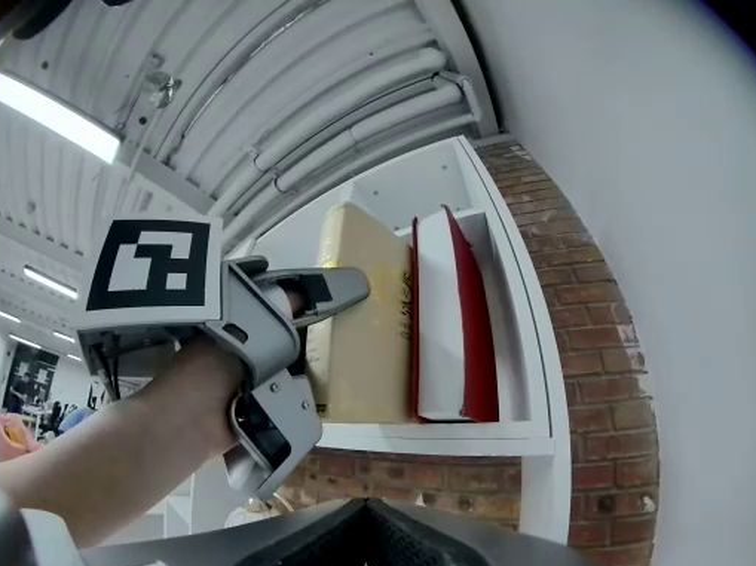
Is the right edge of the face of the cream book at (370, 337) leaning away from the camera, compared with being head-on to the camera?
Yes
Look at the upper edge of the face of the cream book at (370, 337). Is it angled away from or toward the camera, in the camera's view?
Away from the camera
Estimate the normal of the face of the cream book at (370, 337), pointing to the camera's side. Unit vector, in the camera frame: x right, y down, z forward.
[0.71, -0.41, -0.57]
